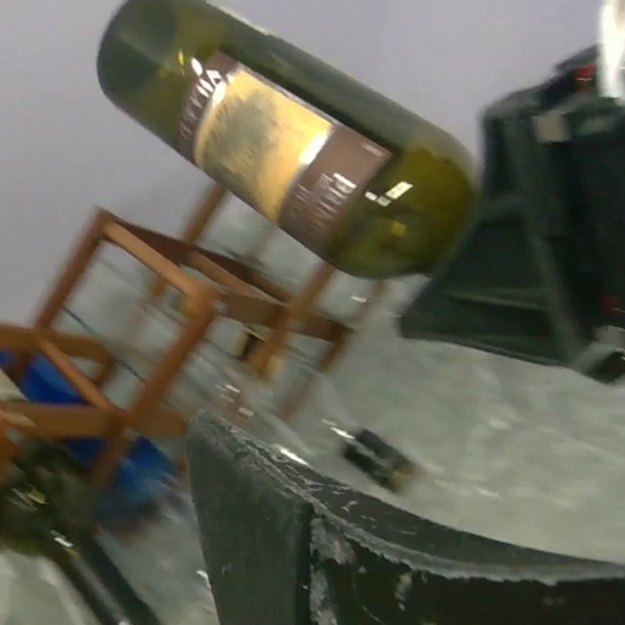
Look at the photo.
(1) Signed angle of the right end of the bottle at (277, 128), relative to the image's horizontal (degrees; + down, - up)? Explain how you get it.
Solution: Ends: right (456, 241); left (109, 24)
Result: 32
